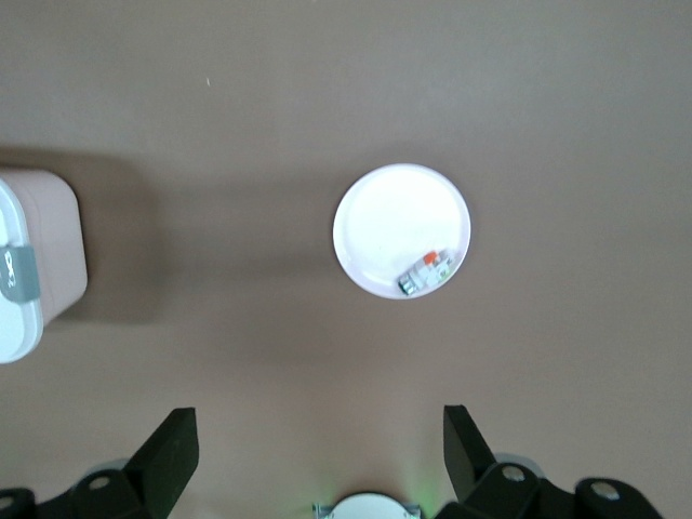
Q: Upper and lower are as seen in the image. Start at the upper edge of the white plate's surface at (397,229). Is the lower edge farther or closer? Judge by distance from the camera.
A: Farther.
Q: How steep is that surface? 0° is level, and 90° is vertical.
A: 0°.
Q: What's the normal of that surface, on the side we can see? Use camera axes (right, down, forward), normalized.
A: (-0.04, 0.29, -0.95)
